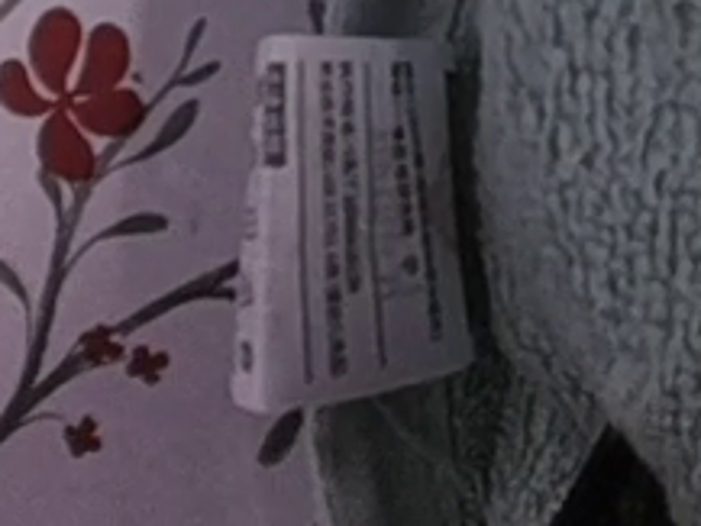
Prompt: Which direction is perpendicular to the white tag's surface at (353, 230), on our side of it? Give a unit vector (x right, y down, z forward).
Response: (0.61, 0.10, -0.79)

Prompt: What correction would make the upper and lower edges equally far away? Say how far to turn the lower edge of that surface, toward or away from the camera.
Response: Turn it toward the camera by 6°.

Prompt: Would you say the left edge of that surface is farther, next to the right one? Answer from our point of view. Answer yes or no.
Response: No.

